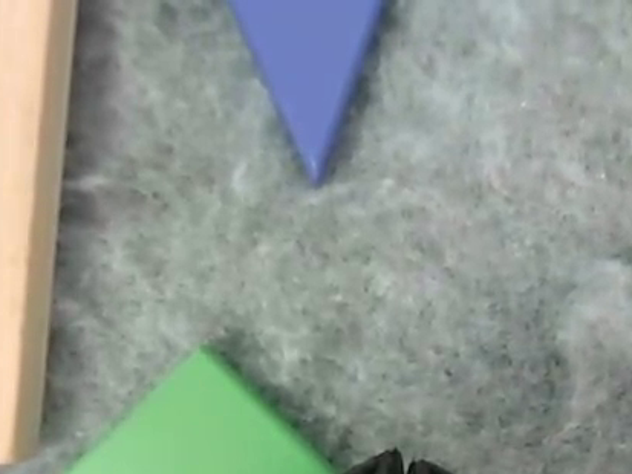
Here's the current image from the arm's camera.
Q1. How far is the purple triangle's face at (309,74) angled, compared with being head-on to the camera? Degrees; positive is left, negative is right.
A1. 1

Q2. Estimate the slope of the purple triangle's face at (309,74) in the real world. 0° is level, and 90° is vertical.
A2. 4 degrees

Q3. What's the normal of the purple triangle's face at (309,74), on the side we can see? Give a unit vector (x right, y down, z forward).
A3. x=-0.02, y=-0.05, z=-1.00

